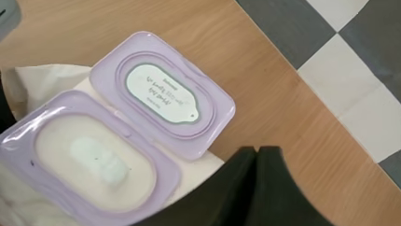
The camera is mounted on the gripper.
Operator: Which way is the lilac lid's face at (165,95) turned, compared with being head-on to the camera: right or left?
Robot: right
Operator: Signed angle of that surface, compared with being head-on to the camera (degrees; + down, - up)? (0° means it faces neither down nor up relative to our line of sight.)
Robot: -19
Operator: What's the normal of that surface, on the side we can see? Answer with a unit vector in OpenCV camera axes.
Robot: [0.27, -0.28, -0.92]
